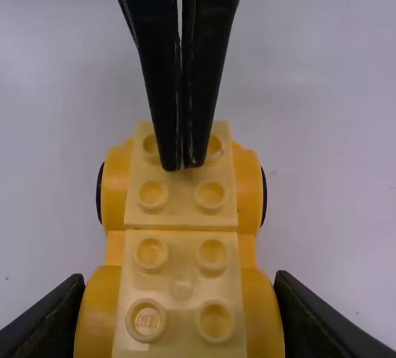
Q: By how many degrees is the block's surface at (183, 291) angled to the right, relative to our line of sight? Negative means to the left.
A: 0
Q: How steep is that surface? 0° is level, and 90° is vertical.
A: 3 deg
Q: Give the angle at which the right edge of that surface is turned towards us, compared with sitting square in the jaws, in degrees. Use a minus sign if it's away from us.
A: 0
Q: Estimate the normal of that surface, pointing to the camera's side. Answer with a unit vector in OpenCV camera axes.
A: x=0.04, y=-0.46, z=-0.89
